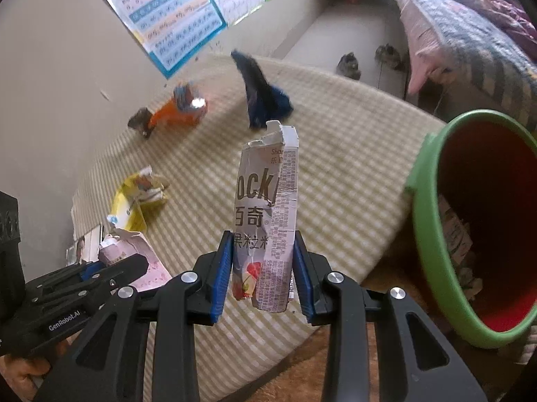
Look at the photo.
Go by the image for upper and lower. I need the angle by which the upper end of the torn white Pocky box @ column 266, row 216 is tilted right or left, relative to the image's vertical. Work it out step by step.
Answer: Ends: upper column 274, row 120; lower column 257, row 312
Result: 5° right
